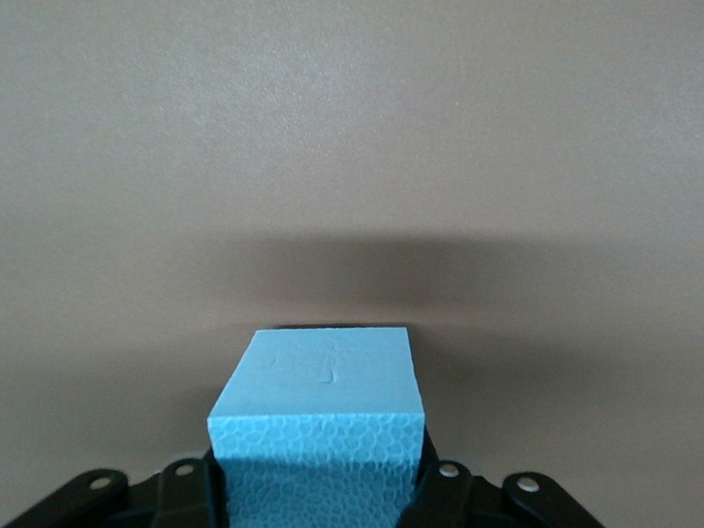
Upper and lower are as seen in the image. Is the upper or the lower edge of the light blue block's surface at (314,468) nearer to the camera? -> Upper
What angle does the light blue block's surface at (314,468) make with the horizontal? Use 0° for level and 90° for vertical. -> 6°
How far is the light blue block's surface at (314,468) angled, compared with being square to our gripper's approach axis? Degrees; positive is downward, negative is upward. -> 14
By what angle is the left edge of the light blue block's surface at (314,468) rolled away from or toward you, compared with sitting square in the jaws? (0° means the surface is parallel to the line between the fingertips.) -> 2° toward
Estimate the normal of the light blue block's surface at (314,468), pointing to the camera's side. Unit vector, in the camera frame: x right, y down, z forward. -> (0.04, 0.31, -0.95)
